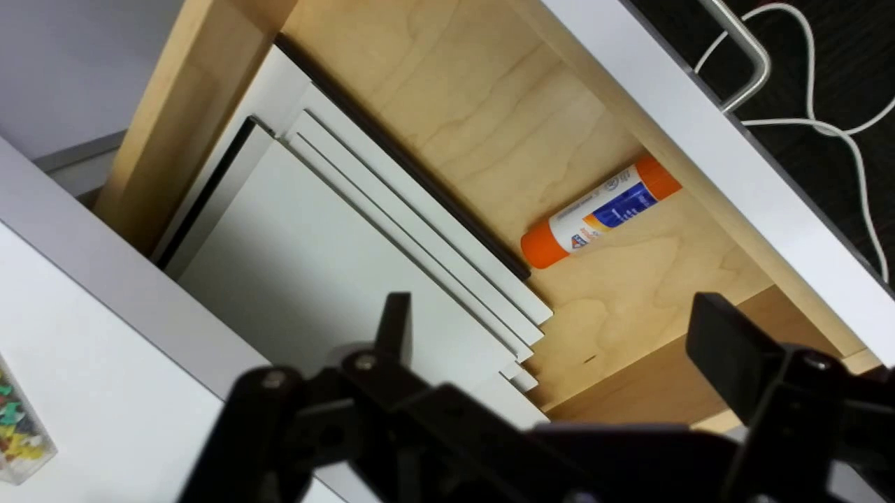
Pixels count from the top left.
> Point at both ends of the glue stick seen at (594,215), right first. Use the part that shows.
(669,169) and (525,257)
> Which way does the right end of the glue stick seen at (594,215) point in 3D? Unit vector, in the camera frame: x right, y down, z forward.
[0.65, -0.47, -0.60]
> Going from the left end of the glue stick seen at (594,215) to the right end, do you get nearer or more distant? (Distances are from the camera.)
Nearer
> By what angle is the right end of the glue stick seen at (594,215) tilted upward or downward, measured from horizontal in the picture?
32 degrees up
